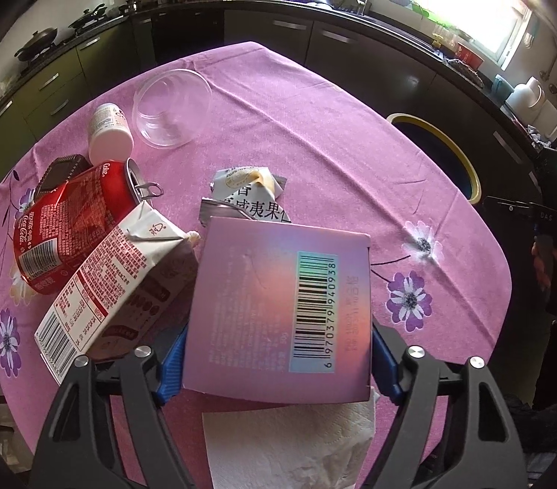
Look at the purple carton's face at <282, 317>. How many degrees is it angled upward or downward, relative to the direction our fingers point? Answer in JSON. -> {"direction": "up", "degrees": 37}
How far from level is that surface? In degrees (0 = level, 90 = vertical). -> 3 degrees
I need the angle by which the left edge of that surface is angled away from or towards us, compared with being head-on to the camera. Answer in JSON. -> {"direction": "towards", "degrees": 6}
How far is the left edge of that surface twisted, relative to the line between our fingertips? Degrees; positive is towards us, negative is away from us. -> 4
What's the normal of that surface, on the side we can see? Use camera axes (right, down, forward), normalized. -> x=0.08, y=-0.38, z=-0.92
